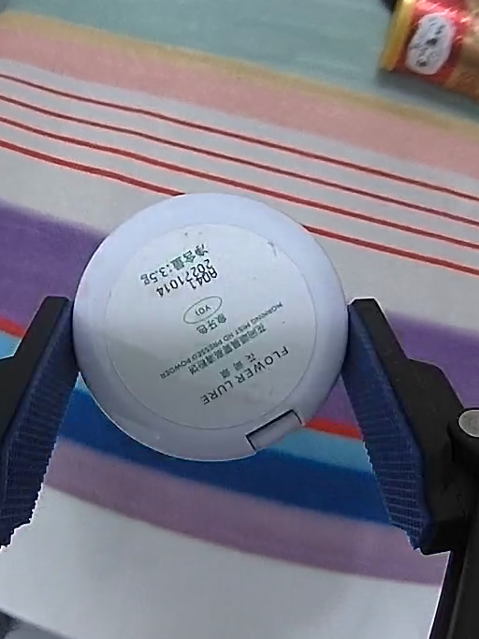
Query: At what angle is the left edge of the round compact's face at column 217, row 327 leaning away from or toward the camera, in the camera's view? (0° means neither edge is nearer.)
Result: toward the camera by 4 degrees
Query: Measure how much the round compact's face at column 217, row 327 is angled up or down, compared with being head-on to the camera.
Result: up by 6 degrees
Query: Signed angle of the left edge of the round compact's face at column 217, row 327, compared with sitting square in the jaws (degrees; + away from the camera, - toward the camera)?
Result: -2
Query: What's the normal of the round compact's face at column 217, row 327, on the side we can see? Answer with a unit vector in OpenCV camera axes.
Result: (0.10, -0.13, -0.99)
